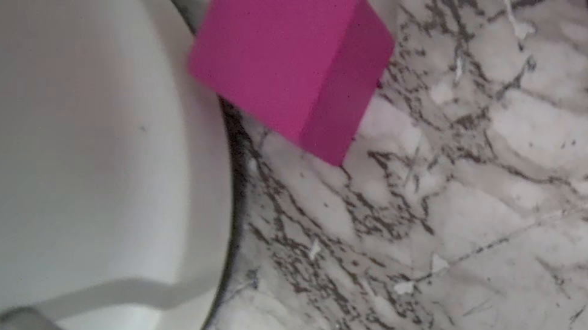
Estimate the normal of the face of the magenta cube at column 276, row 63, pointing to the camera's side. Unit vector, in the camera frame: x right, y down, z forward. [-0.59, -0.19, -0.78]
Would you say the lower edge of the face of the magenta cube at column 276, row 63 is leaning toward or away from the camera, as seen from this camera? Toward
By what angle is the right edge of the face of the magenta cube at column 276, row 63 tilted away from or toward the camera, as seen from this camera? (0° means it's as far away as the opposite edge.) 39 deg toward
